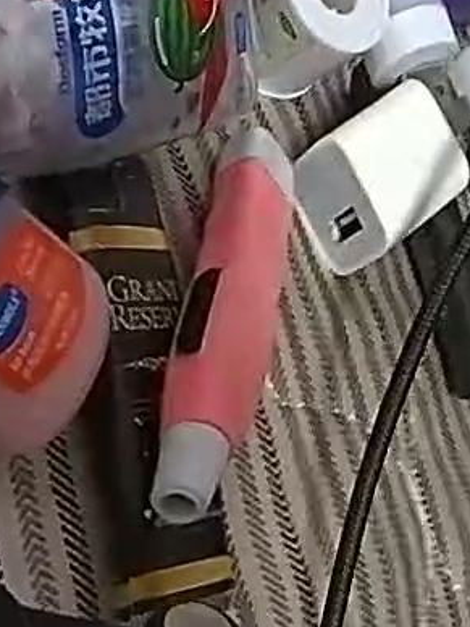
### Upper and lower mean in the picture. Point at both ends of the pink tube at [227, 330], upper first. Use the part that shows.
[262, 130] and [173, 526]

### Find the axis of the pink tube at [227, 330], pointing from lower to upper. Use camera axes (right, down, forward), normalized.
x=0.14, y=-0.68, z=0.72

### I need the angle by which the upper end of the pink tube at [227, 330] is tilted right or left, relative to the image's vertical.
Right by 13 degrees.

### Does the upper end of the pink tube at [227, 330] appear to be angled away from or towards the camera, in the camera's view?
Away.

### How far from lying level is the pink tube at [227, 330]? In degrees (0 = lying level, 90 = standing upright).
10 degrees.

